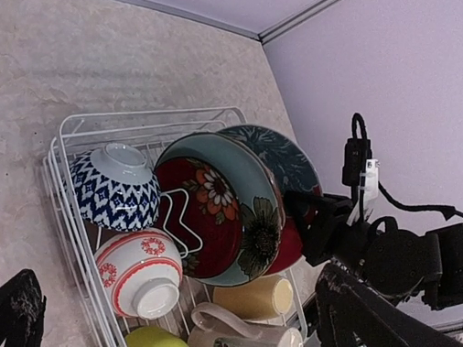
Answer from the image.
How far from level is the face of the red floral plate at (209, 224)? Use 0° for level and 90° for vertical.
87 deg.

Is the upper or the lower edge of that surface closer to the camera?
The upper edge.

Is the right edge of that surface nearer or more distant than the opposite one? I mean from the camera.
Nearer.

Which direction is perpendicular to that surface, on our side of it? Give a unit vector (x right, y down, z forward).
x=-0.55, y=0.09, z=-0.83

